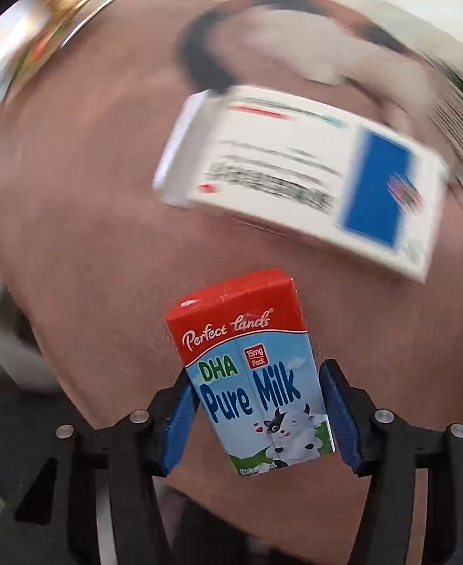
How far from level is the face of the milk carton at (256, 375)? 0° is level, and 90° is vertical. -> 7°
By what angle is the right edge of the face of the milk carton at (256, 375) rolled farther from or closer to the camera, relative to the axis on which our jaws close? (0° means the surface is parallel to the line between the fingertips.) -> 2° farther
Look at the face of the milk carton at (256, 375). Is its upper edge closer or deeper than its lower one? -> closer
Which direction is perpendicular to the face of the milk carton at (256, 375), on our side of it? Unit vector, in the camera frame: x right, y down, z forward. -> x=-0.06, y=0.09, z=-0.99
